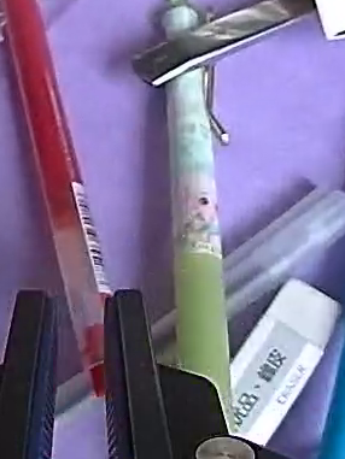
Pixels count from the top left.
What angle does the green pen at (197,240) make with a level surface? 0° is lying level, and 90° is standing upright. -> 6°
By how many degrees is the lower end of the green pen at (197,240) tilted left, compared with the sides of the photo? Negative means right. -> -3
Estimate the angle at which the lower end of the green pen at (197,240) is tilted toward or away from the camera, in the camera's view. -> toward by 29°
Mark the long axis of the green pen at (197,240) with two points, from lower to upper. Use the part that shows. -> (205,410) and (186,70)
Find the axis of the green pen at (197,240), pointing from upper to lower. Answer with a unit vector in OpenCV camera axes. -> (0.04, 0.88, -0.48)
